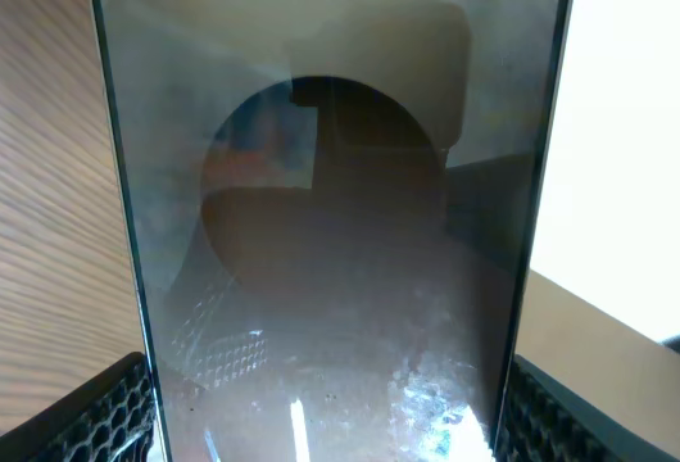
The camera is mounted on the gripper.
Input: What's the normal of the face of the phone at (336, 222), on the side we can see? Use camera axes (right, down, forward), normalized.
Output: [-0.02, 0.30, -0.96]
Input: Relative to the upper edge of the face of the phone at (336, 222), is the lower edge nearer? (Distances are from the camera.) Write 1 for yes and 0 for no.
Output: 0
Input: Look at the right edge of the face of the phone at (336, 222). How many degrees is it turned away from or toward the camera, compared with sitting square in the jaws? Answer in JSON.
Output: {"direction": "toward", "degrees": 2}
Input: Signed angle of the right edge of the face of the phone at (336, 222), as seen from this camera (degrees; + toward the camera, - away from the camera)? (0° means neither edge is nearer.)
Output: 2
